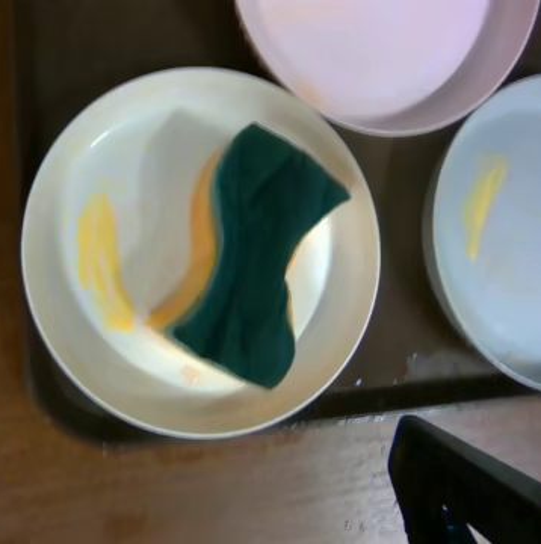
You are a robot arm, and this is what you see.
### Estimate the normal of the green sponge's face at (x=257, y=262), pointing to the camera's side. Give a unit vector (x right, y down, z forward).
[0.26, -0.08, -0.96]

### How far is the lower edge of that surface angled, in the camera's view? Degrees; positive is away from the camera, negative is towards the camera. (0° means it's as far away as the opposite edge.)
-6

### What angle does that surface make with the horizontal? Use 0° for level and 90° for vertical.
7°

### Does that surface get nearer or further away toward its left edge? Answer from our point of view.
nearer

